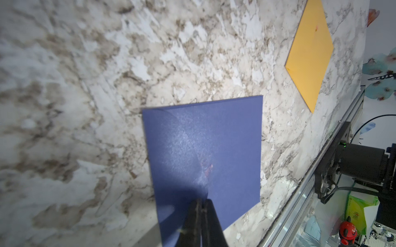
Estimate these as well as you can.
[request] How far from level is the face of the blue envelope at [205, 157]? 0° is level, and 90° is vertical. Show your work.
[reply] Normal (right, down, forward): [0.56, 0.13, -0.82]
Up: [0.55, 0.12, -0.83]
Result: 1 degree.
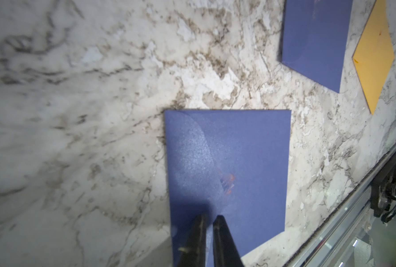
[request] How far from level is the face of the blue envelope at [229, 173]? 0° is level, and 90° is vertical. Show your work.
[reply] Normal (right, down, forward): [0.43, 0.10, -0.90]
Up: [0.43, 0.09, -0.90]
Result: 0 degrees.
